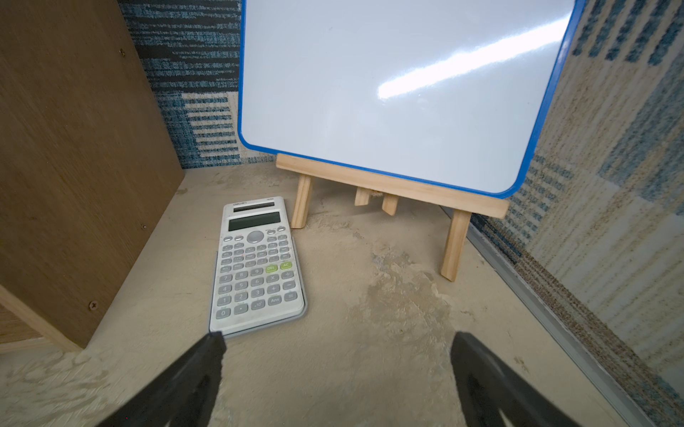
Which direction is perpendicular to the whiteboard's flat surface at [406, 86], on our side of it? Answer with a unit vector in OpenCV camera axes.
x=-0.31, y=0.22, z=-0.93

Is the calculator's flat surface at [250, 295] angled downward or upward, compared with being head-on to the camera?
Up

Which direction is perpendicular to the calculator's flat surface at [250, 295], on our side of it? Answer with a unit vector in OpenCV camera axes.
x=0.05, y=-0.79, z=-0.62

